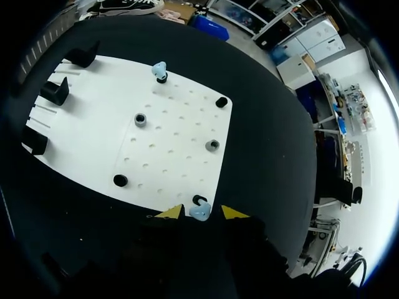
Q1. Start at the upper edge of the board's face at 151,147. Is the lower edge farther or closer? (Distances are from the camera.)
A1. Closer

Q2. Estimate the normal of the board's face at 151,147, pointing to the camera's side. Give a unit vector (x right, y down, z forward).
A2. x=0.38, y=-0.17, z=-0.91

